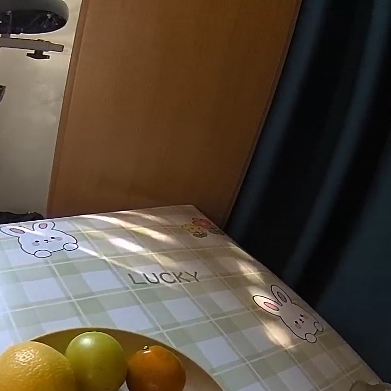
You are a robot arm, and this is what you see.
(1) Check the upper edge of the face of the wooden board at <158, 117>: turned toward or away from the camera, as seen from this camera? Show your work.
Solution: Normal (right, down, forward): x=0.19, y=0.40, z=-0.90
Result: toward the camera
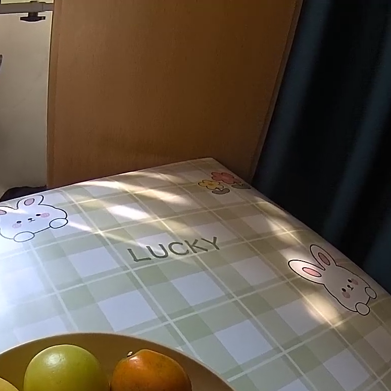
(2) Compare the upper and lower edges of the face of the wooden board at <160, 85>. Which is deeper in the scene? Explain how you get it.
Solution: Normal (right, down, forward): x=0.14, y=0.50, z=-0.86
Result: the lower edge
